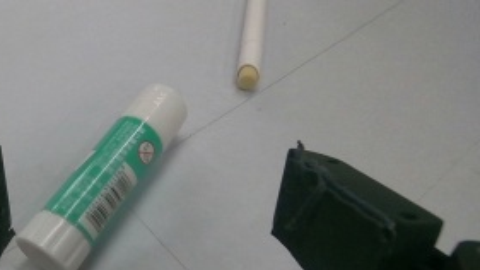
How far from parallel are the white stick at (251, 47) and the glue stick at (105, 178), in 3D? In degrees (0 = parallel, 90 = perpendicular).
17 degrees.
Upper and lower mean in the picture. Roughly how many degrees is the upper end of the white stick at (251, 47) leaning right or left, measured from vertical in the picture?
7 degrees right.
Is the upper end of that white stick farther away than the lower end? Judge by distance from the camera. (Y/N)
Y
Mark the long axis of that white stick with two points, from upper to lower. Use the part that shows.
(257, 0) and (245, 89)
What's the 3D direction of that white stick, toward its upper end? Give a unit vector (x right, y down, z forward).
[0.07, -0.70, 0.71]
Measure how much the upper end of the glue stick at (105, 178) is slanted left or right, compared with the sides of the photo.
39 degrees right.
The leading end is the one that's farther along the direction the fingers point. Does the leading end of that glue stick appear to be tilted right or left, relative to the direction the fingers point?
Right.
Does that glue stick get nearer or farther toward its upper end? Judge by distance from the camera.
Farther.
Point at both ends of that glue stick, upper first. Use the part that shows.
(176, 91) and (35, 264)
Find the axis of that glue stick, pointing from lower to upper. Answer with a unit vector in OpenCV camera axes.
[0.36, -0.61, 0.71]
